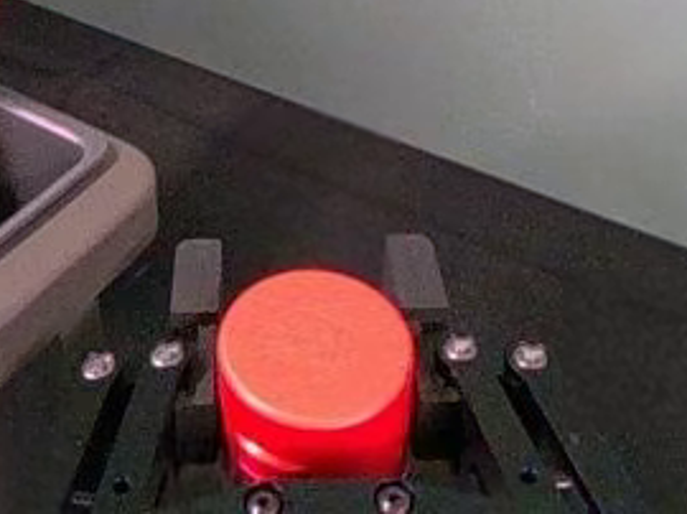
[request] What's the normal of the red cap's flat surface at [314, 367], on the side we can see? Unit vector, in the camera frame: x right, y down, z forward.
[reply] [0.01, -0.74, -0.68]
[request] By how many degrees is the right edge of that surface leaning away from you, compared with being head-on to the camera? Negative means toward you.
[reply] 0
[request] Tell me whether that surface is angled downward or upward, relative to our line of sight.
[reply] Up.
